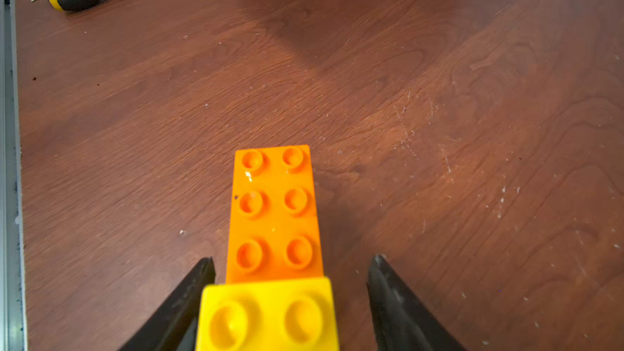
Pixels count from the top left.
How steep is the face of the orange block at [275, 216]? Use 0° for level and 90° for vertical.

2 degrees

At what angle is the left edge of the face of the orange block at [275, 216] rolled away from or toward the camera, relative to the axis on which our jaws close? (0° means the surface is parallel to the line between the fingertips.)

4 degrees away

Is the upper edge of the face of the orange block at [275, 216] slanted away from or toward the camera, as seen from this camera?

away

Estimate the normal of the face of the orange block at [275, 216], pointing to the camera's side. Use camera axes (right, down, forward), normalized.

x=0.00, y=-0.42, z=-0.91

